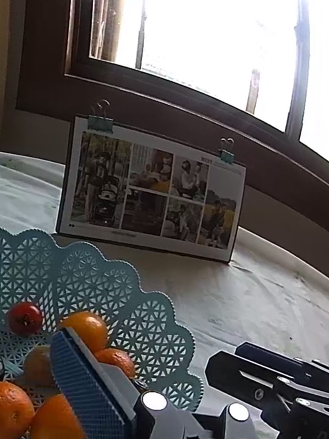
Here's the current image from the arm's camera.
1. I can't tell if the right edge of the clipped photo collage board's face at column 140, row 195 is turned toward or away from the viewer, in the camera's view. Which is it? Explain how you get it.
Normal (right, down, forward): [0.51, 0.18, -0.84]
Result: Away.
